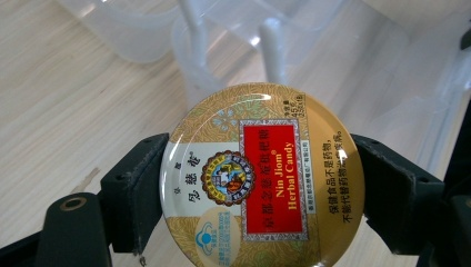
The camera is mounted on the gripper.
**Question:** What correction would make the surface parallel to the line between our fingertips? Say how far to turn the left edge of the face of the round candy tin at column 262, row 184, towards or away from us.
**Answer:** 0°

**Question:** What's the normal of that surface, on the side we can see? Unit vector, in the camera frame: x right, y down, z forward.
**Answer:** x=0.00, y=-0.21, z=-0.98

